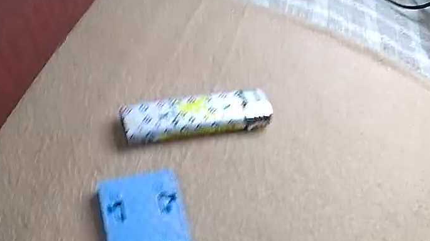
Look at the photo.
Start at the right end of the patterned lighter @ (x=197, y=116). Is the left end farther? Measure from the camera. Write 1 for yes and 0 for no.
0
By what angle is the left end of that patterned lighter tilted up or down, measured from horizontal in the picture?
down by 7 degrees
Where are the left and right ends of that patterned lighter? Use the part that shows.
(x=120, y=127) and (x=273, y=108)
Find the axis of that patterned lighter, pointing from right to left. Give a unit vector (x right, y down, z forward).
(-0.95, 0.13, -0.29)
